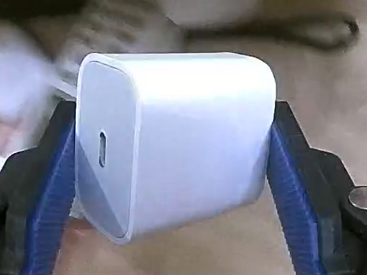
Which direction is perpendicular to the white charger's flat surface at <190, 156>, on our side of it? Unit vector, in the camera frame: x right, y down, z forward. x=0.55, y=0.26, z=-0.79
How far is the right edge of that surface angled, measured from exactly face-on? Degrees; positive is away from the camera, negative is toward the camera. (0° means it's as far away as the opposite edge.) 36
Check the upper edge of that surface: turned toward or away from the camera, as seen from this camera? toward
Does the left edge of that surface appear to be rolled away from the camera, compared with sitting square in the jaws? nope
